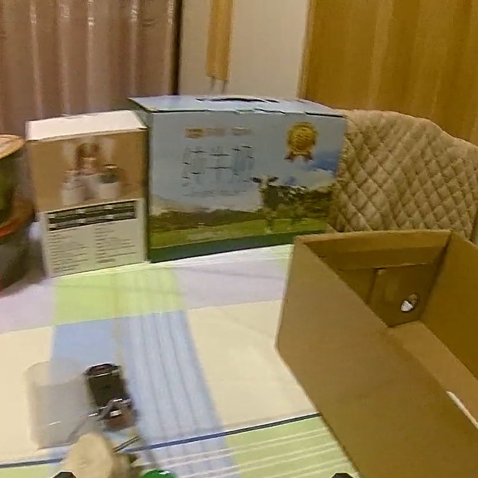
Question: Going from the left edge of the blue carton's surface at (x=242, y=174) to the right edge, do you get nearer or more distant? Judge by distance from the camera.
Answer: more distant

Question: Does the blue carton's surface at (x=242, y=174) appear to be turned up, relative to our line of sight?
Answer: no

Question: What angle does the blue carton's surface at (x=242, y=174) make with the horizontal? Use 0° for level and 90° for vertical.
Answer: 89°

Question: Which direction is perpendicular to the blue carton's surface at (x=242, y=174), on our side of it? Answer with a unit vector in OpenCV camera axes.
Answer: (0.42, 0.44, -0.80)

